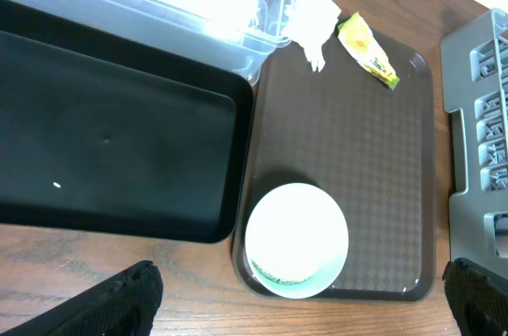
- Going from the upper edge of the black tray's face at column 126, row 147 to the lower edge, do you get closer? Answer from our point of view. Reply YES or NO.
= YES
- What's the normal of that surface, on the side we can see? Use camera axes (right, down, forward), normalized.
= x=0.29, y=-0.20, z=-0.94
